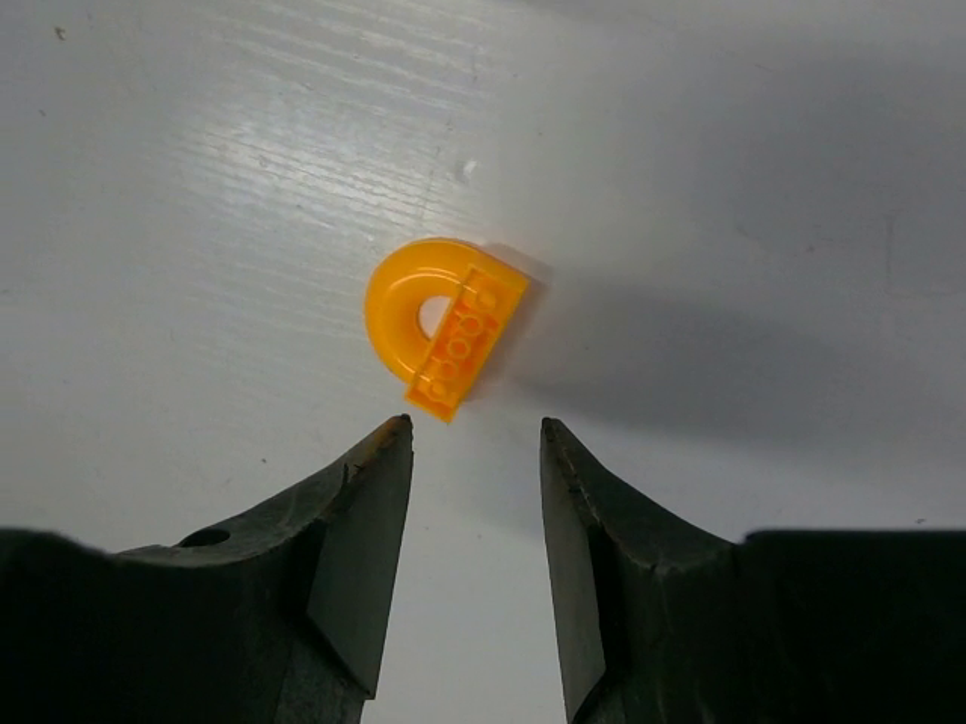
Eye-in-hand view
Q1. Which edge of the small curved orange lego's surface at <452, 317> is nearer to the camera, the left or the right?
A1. right

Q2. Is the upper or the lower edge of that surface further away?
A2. lower

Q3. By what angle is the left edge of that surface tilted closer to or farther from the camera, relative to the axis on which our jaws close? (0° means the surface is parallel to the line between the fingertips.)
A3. farther by 15°

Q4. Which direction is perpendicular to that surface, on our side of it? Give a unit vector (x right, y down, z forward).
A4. x=-0.28, y=0.32, z=-0.91

